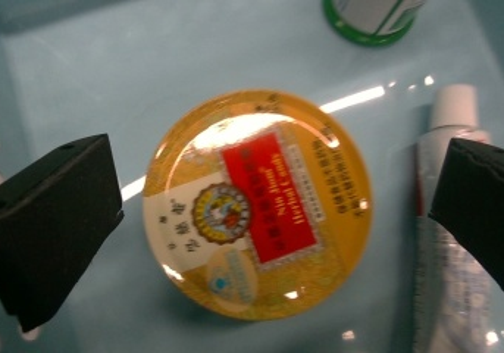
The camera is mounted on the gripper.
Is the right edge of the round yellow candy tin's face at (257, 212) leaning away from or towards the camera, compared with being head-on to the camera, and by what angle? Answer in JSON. {"direction": "away", "degrees": 2}
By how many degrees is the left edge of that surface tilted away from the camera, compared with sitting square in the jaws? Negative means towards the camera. -2
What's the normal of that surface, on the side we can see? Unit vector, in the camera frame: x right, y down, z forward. (0.02, -0.12, -0.99)
